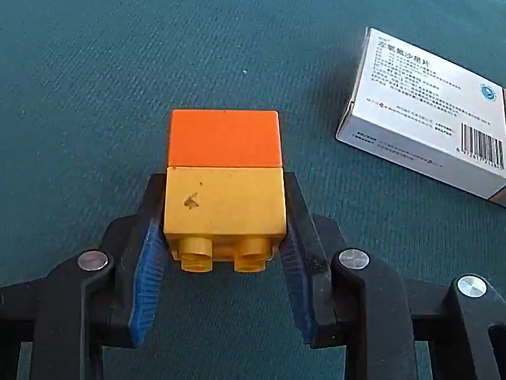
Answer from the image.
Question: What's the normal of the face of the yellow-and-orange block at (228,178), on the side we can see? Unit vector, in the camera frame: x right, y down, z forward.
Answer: x=0.08, y=-0.40, z=-0.91

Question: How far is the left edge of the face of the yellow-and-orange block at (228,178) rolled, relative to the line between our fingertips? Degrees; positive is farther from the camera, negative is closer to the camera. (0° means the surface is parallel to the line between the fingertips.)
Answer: -1

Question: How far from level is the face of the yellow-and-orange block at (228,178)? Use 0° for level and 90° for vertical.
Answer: 7 degrees

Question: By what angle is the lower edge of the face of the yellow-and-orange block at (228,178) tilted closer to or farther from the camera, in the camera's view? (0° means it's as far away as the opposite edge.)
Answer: 25 degrees closer

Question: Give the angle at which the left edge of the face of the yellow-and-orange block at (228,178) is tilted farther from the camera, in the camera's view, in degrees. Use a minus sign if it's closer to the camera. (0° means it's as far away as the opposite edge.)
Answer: -2

